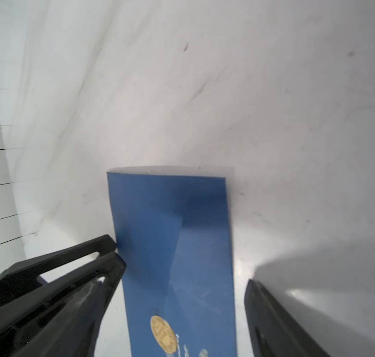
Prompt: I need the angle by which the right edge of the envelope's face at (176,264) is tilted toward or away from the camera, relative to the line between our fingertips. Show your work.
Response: Normal (right, down, forward): x=-0.60, y=0.18, z=-0.78
Line between the fingertips: x=1.00, y=0.01, z=0.06
Result: 40 deg toward the camera

